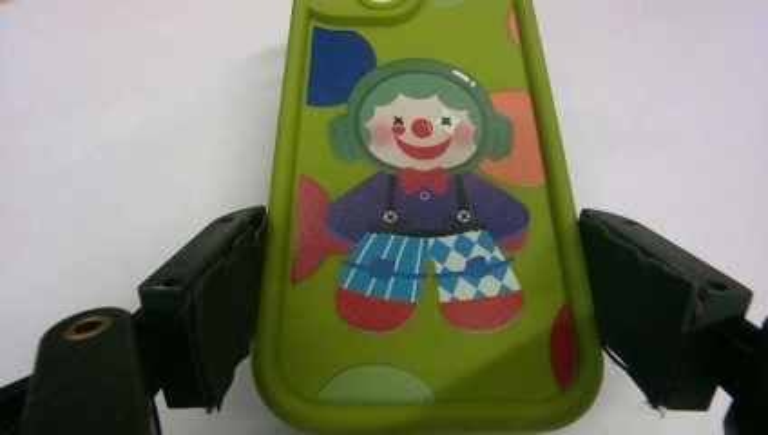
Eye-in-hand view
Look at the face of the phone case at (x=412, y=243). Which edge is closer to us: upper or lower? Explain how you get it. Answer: Normal (right, down, forward): [0.02, -0.37, -0.93]
Result: the lower edge
